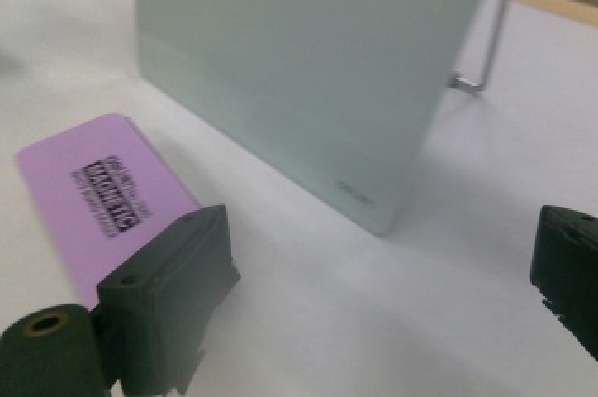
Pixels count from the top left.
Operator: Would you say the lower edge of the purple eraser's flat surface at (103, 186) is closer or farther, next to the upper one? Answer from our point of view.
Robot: Closer
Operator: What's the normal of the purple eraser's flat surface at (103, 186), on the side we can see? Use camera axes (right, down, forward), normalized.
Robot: x=-0.09, y=-0.62, z=-0.78
